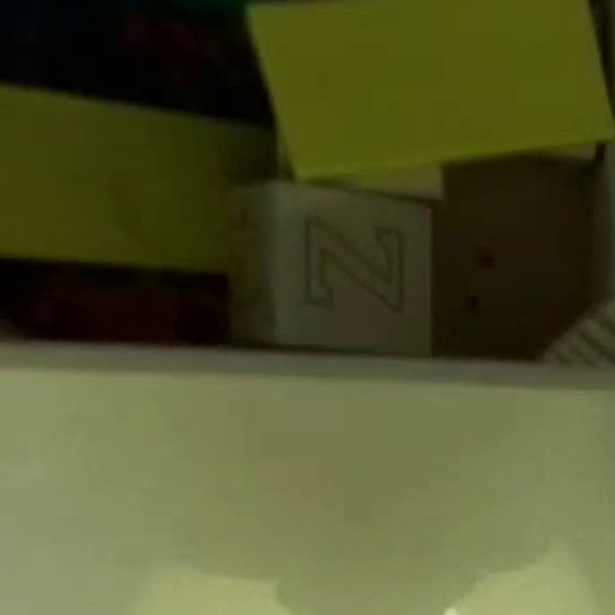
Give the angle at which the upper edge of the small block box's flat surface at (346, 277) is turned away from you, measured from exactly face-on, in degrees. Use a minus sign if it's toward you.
4
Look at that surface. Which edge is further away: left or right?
right
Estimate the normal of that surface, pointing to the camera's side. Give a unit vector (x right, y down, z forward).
x=0.31, y=-0.04, z=-0.95
